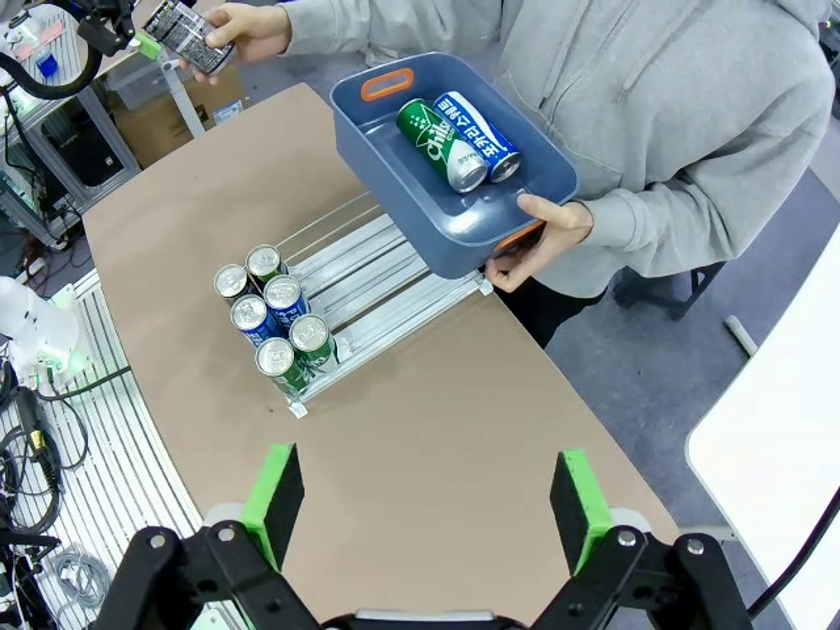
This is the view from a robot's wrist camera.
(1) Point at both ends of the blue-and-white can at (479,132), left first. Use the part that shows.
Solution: (441,95) and (516,170)
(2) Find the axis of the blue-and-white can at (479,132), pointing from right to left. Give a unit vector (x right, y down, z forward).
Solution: x=-0.60, y=-0.77, z=0.22
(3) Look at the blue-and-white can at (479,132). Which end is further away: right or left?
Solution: The left end
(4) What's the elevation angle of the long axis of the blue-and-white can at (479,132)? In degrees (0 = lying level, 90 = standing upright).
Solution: 4°
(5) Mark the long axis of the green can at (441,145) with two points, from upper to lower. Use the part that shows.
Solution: (403,106) and (479,185)
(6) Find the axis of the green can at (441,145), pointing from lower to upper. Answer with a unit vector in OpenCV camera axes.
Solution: x=-0.59, y=-0.78, z=0.22
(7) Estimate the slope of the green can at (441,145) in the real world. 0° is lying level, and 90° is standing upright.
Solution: 4°
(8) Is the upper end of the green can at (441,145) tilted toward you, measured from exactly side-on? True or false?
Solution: False
